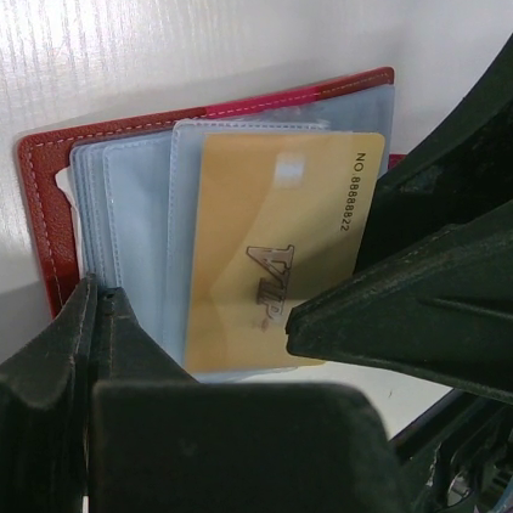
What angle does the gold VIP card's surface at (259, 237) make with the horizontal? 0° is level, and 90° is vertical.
34 degrees
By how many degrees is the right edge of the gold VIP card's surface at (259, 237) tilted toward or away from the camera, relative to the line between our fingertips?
1 degree toward the camera
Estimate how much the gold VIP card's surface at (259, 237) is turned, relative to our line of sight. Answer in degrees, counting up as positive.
-24
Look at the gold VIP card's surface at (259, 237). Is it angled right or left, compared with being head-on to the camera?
right
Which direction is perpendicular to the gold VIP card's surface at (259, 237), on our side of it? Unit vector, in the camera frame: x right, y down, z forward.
[0.22, 0.44, -0.87]
